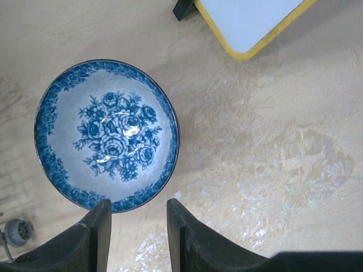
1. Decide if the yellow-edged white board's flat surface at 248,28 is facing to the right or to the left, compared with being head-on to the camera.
Left.
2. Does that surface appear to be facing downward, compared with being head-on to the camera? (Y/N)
Y
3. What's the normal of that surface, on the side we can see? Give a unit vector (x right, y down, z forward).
(-0.73, 0.41, -0.54)
